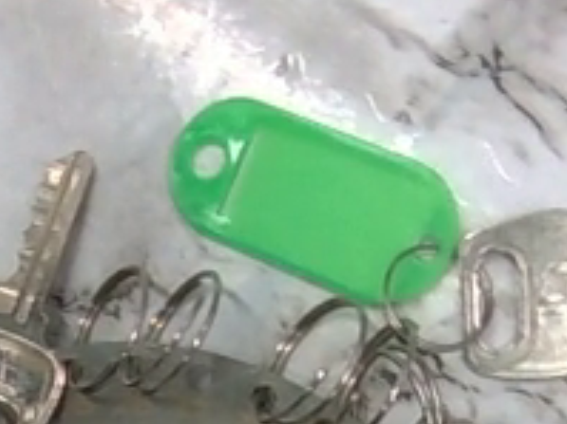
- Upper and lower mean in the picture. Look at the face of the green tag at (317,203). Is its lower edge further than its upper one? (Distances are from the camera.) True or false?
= False.
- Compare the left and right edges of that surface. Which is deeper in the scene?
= Left.
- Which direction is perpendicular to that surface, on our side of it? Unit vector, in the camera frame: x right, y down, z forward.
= (-0.17, -0.18, -0.97)
